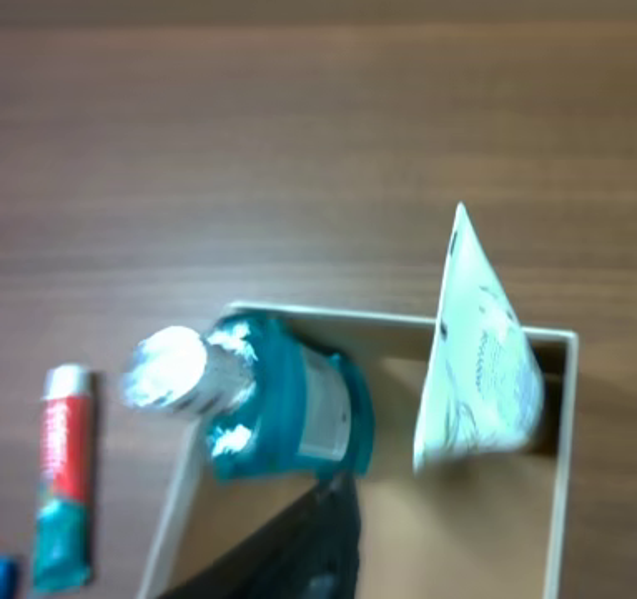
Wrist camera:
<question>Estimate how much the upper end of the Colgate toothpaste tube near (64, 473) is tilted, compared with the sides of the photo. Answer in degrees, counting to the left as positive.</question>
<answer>-2</answer>
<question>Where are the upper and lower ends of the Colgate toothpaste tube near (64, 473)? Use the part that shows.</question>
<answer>(67, 365) and (59, 591)</answer>
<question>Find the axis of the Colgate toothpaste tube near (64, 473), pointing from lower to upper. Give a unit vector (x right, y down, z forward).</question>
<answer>[-0.10, -0.93, 0.35]</answer>
